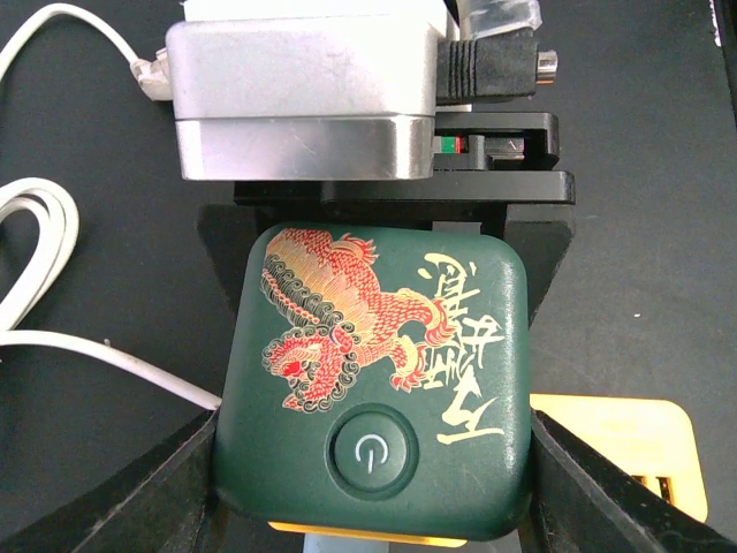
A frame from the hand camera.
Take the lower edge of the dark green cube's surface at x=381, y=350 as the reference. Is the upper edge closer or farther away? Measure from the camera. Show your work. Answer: Normal (right, down, forward): (-0.01, -0.34, -0.94)
Result: farther away
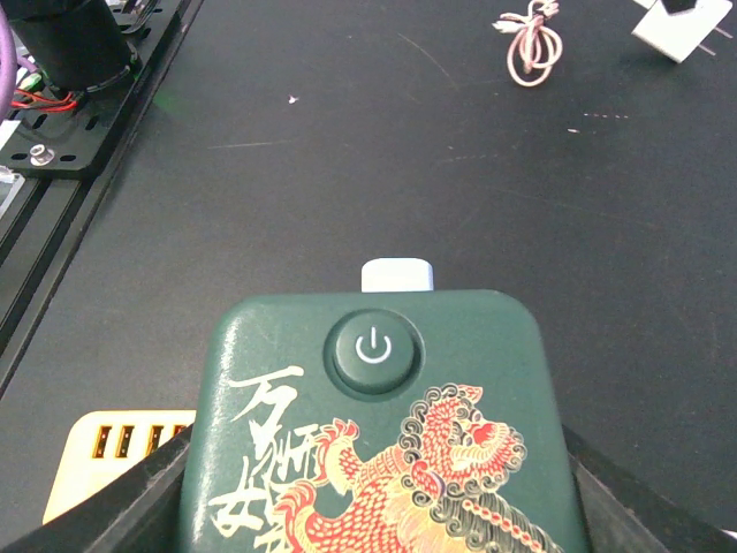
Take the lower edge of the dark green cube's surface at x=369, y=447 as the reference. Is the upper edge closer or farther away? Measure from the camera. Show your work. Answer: Normal (right, down, forward): (0.01, -0.49, -0.87)
Result: farther away
